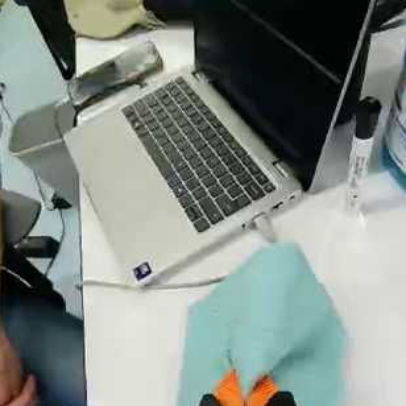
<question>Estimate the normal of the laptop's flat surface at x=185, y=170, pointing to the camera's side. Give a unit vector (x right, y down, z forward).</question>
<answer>(-0.27, -0.66, -0.71)</answer>
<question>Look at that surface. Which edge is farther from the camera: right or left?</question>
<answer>The left edge.</answer>
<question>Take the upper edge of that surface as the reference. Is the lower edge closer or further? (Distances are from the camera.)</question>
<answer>Closer.</answer>
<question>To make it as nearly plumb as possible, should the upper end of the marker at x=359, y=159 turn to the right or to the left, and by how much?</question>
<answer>Turn it to the right by 1°.</answer>
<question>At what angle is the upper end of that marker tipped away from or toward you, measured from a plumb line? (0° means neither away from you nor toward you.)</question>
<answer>Away from me by 1°.</answer>
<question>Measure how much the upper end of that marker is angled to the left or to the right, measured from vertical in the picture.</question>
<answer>To the right by 10°.</answer>
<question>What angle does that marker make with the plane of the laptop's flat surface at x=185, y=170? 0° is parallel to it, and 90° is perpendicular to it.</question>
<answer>88°.</answer>
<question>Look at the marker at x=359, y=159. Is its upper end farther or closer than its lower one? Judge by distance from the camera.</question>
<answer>Closer.</answer>
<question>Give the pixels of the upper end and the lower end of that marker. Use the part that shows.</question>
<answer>x=370, y=98 and x=349, y=213</answer>
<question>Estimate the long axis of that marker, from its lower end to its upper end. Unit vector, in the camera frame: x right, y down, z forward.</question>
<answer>(-0.27, -0.68, -0.68)</answer>
